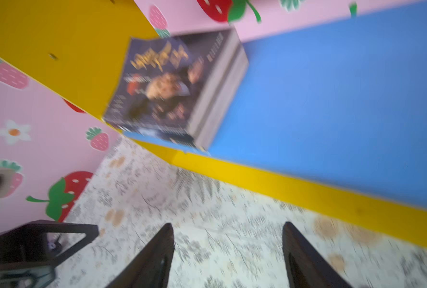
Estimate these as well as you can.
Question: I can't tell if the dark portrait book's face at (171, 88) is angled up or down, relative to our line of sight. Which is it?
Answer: Up.

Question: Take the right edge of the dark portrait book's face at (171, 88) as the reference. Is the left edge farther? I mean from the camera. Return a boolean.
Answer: True

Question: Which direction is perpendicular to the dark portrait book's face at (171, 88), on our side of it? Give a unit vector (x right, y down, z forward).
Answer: x=-0.51, y=-0.41, z=-0.76

